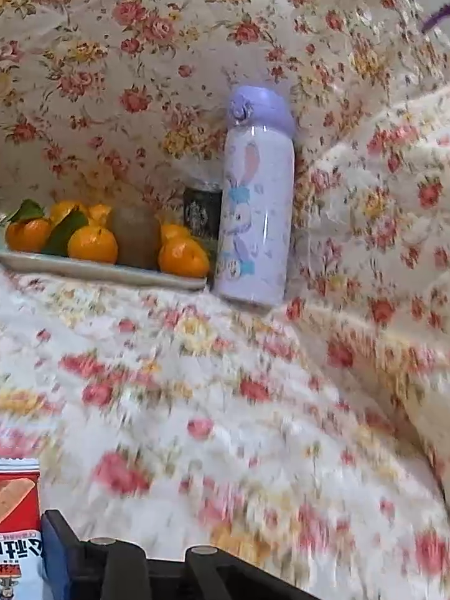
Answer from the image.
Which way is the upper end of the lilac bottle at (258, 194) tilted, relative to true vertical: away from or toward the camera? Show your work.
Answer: Ends: upper (258, 86); lower (248, 302)
Axis, lower to upper (right, down, forward): [0.16, -0.99, -0.01]
Up: [0.27, -0.89, -0.37]
Result: away
